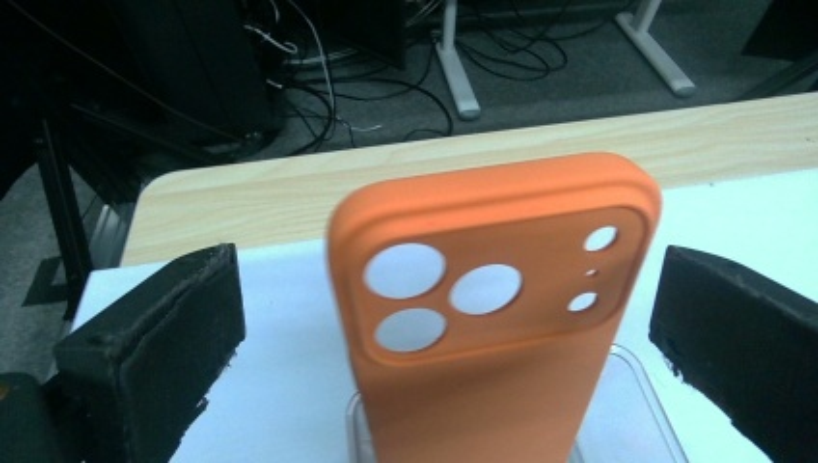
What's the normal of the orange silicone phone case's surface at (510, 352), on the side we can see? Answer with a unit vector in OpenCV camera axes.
(0.16, 0.60, -0.78)
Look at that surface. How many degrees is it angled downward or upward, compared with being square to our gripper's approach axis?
19 degrees downward
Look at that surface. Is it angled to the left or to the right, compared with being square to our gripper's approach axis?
to the right
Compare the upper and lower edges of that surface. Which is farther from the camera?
the lower edge
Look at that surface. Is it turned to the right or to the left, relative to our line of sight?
to the right
